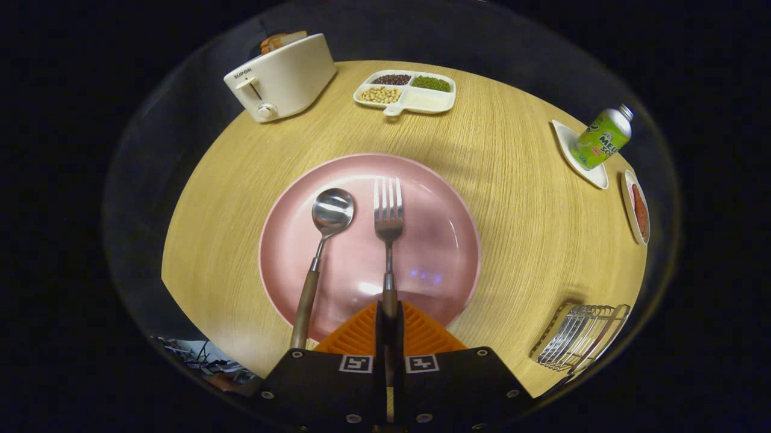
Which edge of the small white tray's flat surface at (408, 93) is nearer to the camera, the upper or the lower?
The lower edge
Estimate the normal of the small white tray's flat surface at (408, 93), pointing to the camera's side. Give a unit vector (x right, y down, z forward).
[-0.05, -0.32, -0.95]
